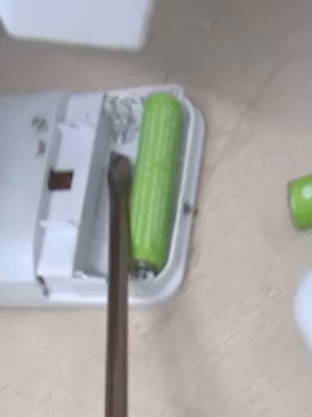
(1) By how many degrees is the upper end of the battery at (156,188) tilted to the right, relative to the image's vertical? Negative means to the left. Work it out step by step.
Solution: Ends: upper (166,92); lower (146,274)
Result: 6
